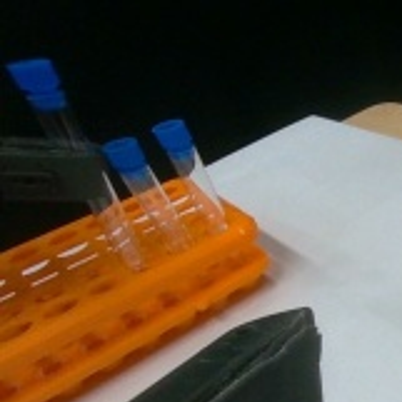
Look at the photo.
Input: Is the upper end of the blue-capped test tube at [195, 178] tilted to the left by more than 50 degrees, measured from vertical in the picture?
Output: No.
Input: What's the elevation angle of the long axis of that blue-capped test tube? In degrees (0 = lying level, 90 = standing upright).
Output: 82 degrees.
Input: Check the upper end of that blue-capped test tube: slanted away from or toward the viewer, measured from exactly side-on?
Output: Toward the viewer.
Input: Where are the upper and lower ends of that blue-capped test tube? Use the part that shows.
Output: [167, 120] and [222, 231]
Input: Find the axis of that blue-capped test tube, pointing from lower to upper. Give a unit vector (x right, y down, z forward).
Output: (-0.33, -0.81, -0.49)
